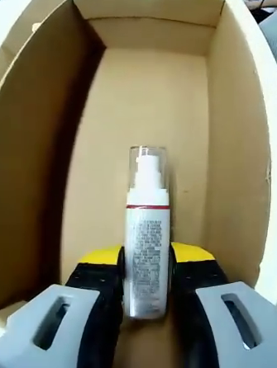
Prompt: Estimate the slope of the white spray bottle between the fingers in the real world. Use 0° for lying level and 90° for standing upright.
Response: 12 deg

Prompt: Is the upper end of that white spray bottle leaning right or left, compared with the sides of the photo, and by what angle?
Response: 0 deg

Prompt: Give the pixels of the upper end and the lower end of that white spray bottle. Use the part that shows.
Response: (148,146) and (148,319)

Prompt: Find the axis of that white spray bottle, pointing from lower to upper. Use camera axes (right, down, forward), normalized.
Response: (0.02, -0.96, 0.28)

